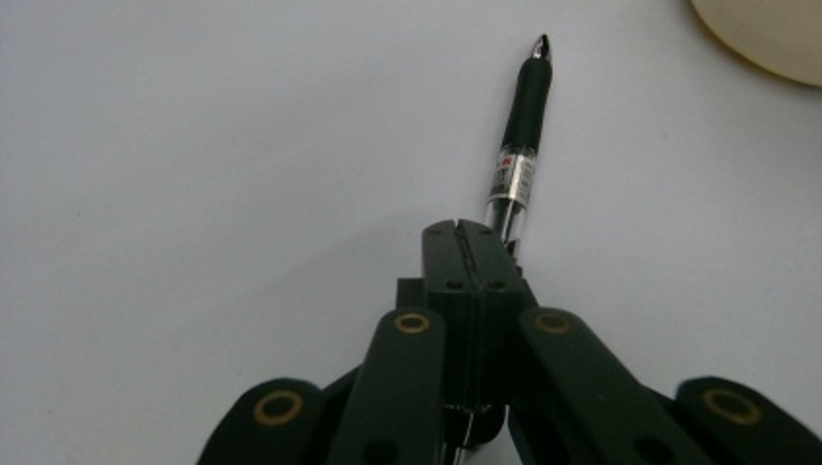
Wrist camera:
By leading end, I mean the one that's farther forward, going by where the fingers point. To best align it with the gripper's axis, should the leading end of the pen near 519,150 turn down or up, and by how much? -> Turn it 52 degrees down.
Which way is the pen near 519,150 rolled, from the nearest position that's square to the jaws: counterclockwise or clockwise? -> Clockwise.
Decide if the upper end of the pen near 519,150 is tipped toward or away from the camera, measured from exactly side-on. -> Away.
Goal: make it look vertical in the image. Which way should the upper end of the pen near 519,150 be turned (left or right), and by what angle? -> Turn it 11 degrees left.
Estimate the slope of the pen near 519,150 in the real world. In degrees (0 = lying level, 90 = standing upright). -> 3 degrees.
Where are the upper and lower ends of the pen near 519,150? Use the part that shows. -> 542,35 and 498,253
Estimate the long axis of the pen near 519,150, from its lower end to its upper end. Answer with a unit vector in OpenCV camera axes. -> x=0.26, y=-0.91, z=0.33
